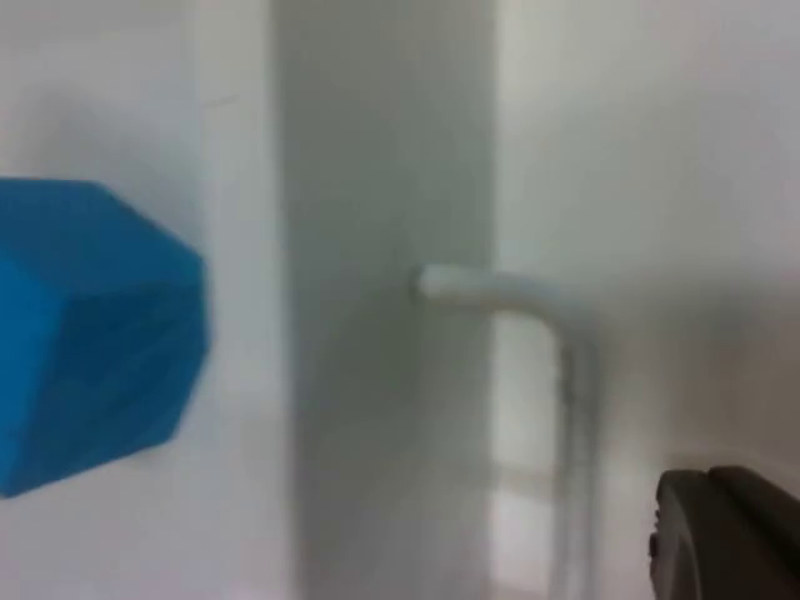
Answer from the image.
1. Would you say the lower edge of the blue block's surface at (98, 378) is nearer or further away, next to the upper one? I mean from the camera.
further away
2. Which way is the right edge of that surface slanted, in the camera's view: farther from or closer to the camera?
farther
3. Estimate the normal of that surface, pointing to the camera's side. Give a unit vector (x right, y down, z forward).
[0.82, 0.48, -0.32]
